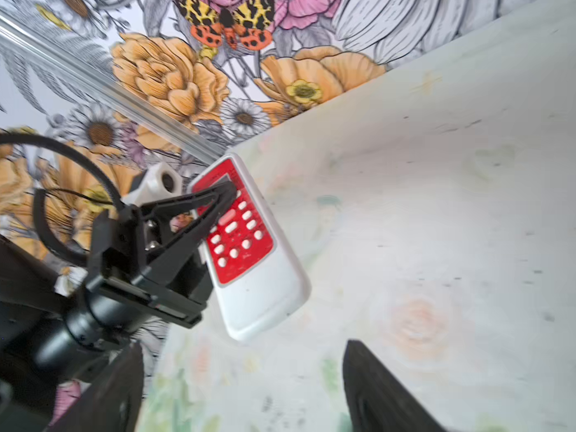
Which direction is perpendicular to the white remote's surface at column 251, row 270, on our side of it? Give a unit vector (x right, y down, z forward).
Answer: (-0.41, -0.45, -0.79)
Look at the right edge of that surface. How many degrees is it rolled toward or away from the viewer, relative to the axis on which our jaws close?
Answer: 32° toward
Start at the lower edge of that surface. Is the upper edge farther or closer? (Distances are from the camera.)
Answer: Farther
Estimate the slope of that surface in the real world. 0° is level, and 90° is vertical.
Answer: 19°
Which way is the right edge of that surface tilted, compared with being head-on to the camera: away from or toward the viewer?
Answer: Toward
